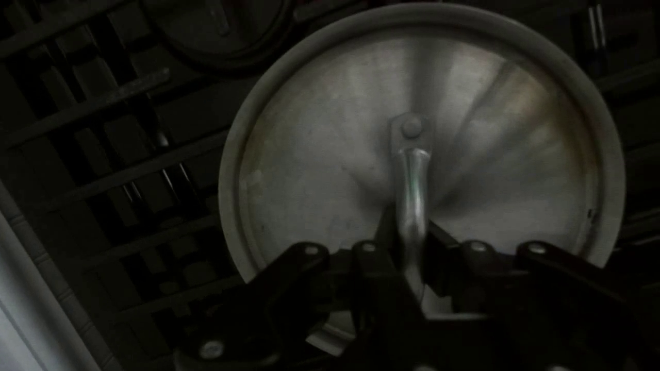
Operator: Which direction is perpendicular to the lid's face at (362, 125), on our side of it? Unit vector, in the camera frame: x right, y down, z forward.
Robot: (-0.20, 0.09, -0.98)
